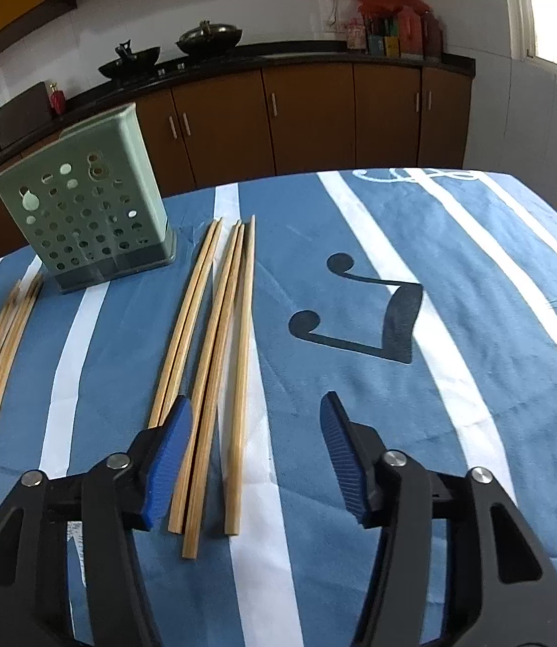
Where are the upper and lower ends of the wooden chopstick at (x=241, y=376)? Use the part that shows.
(x=253, y=215) and (x=231, y=535)
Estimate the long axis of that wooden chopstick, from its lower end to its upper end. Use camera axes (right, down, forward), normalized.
[-0.01, -0.77, 0.63]
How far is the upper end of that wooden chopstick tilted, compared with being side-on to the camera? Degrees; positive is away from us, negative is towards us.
40
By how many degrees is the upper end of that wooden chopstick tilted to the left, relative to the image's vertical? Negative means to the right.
-4
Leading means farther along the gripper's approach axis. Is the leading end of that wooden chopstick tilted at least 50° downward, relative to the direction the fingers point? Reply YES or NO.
NO
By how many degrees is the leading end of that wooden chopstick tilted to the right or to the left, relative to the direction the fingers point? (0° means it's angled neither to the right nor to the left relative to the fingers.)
2° right.
